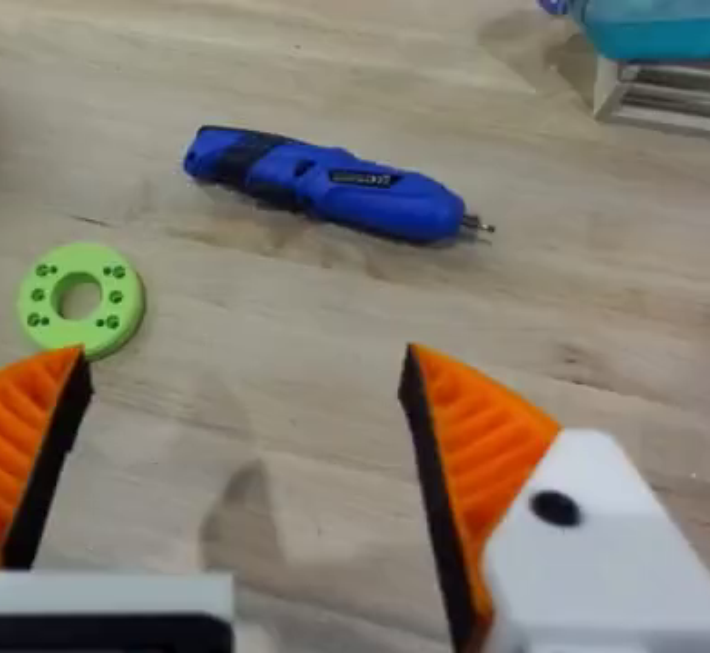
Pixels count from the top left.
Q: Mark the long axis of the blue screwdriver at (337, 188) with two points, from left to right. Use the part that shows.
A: (188, 146) and (493, 231)
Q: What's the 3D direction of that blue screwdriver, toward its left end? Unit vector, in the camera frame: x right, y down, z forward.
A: [-0.95, -0.32, 0.05]
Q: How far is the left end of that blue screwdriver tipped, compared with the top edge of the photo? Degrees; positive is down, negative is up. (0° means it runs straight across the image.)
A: -16
